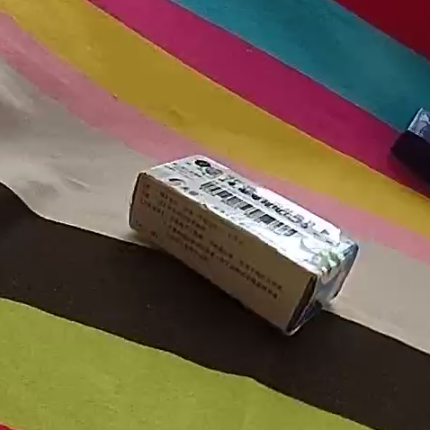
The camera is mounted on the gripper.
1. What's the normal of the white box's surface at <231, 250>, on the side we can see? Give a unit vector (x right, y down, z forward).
[-0.55, 0.20, -0.81]
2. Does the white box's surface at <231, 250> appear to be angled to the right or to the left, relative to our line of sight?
To the left.
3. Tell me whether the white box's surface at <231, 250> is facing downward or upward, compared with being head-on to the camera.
Downward.
